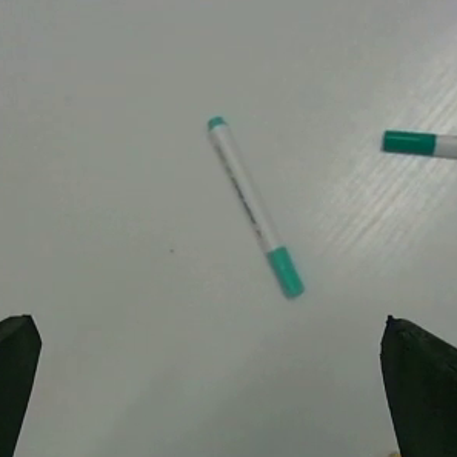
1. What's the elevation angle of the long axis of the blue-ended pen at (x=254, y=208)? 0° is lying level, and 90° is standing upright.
1 degree
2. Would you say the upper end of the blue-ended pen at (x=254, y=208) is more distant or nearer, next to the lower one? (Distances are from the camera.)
more distant
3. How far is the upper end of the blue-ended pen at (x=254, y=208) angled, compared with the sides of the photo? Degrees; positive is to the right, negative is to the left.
-26
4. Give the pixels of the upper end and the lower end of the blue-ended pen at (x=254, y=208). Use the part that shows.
(x=211, y=118) and (x=296, y=296)
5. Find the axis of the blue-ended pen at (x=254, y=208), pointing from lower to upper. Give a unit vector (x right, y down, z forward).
x=-0.42, y=-0.89, z=0.17
